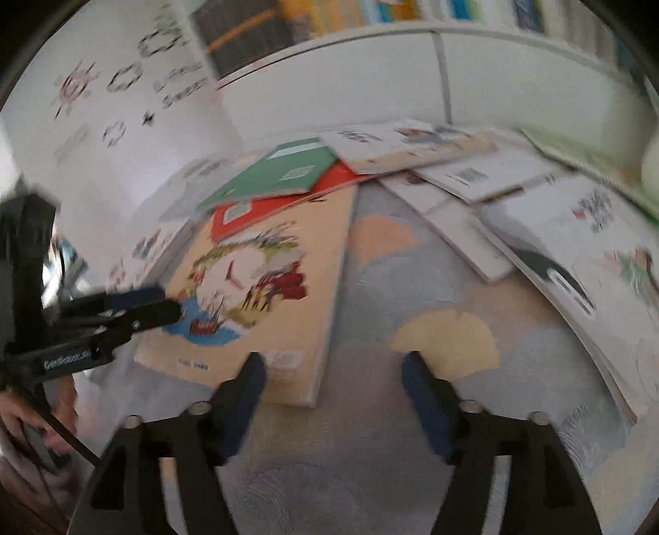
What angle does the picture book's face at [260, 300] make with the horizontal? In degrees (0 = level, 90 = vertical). 1 degree
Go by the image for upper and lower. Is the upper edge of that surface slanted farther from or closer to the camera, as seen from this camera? farther
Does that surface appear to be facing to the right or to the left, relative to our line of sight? left
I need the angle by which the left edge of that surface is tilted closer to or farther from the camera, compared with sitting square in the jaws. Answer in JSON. {"direction": "farther", "degrees": 15}
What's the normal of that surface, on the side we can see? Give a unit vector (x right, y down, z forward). (-0.27, -0.65, -0.71)
